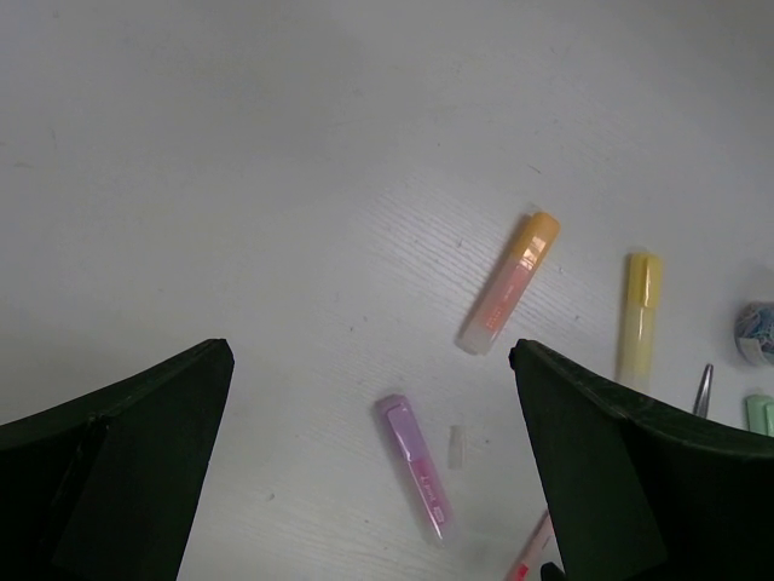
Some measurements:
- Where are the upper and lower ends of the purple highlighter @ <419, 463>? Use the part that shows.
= <390, 395> and <450, 538>
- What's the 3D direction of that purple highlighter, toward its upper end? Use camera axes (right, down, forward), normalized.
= x=-0.37, y=-0.92, z=-0.14
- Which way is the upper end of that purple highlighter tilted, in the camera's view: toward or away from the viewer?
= toward the viewer
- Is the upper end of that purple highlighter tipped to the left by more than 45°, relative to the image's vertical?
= no
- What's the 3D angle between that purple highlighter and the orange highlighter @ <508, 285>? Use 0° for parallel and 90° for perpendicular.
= 56°
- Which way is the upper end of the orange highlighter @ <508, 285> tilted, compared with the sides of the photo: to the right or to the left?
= to the right
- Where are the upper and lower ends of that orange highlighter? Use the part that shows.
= <550, 215> and <467, 352>
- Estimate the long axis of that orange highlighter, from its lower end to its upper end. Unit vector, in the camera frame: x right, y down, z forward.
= x=0.53, y=-0.84, z=0.07
